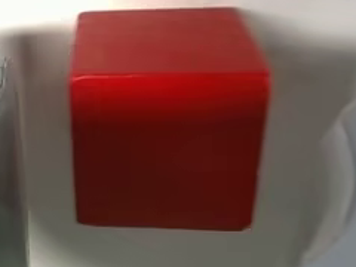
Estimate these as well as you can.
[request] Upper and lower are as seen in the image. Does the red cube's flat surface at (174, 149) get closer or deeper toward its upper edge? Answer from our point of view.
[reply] closer
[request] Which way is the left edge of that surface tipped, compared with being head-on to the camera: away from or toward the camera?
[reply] toward the camera
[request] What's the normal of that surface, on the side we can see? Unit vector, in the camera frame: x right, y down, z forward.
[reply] x=0.14, y=0.41, z=-0.90
